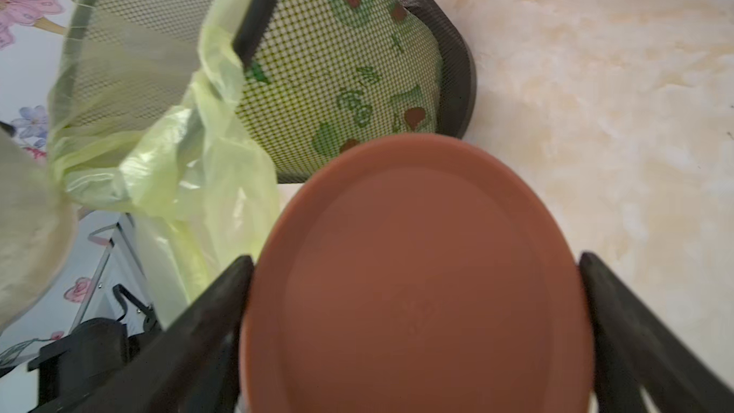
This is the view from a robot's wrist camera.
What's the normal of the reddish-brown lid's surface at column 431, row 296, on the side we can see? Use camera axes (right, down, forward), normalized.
x=-0.16, y=0.03, z=-0.99
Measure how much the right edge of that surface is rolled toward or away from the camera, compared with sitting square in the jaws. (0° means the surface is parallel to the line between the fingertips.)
toward the camera by 2°
